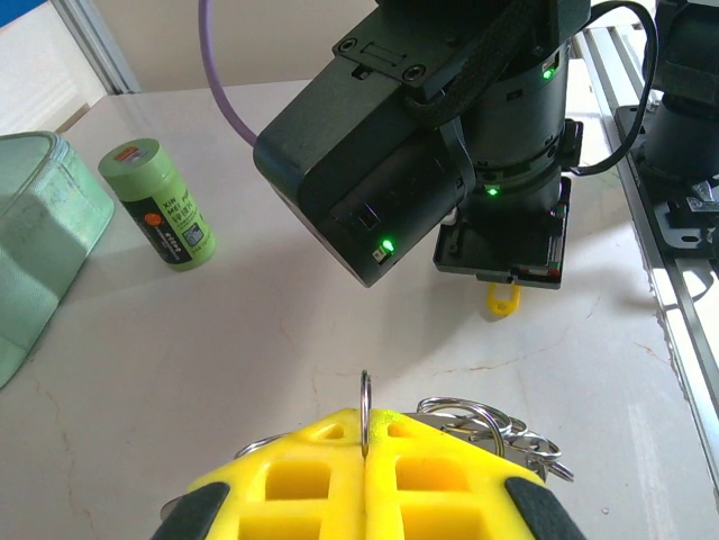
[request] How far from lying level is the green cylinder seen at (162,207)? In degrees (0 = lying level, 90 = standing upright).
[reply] 87 degrees
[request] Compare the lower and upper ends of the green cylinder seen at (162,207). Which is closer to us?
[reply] the upper end
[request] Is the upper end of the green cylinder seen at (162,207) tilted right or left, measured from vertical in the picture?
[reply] left
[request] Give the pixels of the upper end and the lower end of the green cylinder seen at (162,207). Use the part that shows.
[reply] (122,144) and (198,265)
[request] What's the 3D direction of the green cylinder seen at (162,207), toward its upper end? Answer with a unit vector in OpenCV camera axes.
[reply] (-0.18, -0.68, -0.71)
